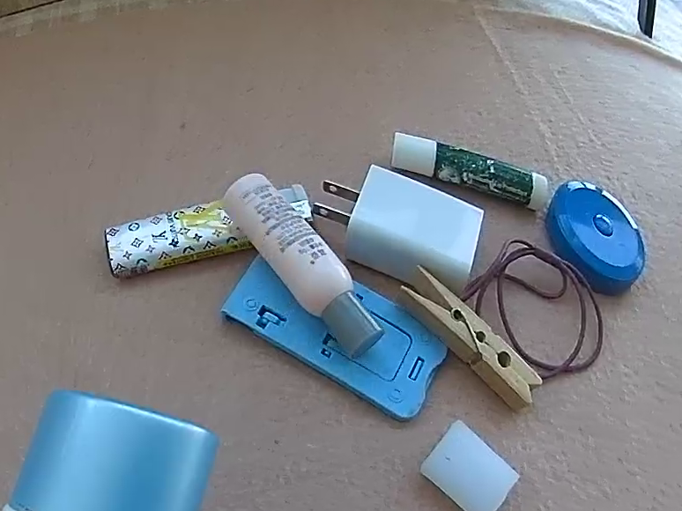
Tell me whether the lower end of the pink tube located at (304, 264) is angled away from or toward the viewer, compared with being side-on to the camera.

Toward.

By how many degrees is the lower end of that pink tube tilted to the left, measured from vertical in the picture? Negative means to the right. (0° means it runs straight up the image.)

-40

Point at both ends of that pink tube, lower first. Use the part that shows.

(370, 349) and (232, 182)

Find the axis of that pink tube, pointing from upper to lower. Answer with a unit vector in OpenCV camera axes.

x=0.63, y=0.73, z=-0.26

